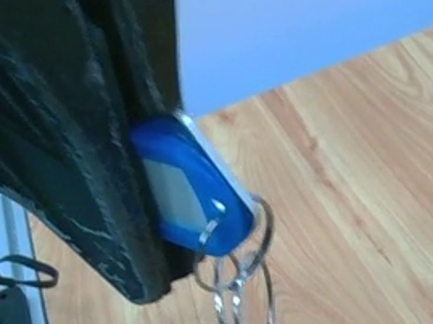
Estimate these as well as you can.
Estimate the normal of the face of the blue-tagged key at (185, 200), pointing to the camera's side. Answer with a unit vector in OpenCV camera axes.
(-0.64, 0.55, -0.55)

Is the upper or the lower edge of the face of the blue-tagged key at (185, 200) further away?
Lower

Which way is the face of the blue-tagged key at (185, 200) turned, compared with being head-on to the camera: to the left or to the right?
Left

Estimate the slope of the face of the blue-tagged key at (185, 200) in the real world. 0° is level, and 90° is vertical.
89°

